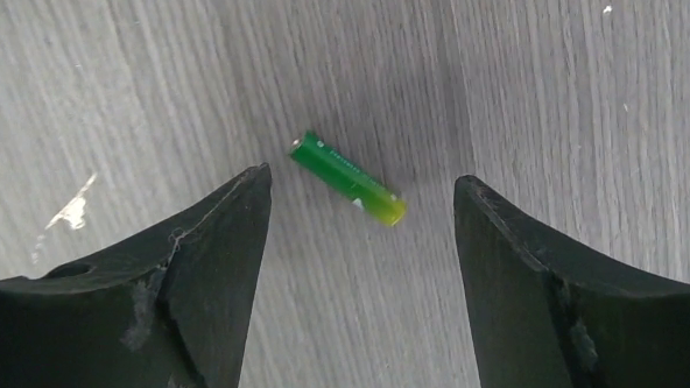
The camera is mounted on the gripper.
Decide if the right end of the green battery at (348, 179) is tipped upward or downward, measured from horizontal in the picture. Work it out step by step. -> Ends: right (401, 218); left (295, 140)
Result: Down.
